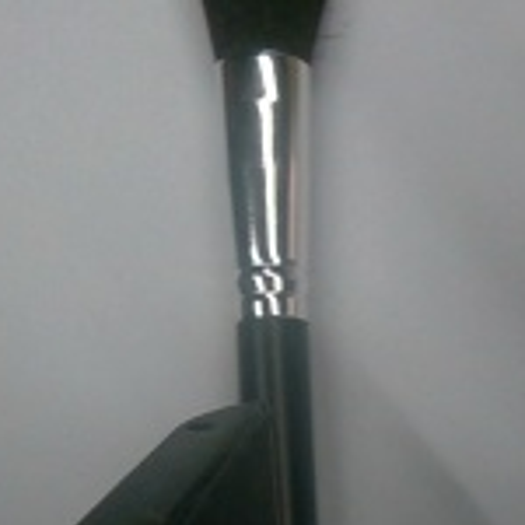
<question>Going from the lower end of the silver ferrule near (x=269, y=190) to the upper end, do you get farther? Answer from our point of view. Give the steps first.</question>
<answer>Ends: upper (x=266, y=52); lower (x=271, y=317)
Axis, lower to upper (right, down, forward): x=0.01, y=-0.95, z=0.30
Result: Yep</answer>
